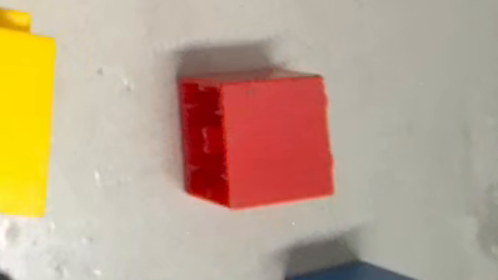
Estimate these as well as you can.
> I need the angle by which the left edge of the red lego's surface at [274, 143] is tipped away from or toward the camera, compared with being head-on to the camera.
48 deg toward
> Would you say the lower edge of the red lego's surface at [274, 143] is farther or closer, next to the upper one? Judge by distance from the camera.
Farther
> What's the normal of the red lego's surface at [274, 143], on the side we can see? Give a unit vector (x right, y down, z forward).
x=0.72, y=0.13, z=-0.68
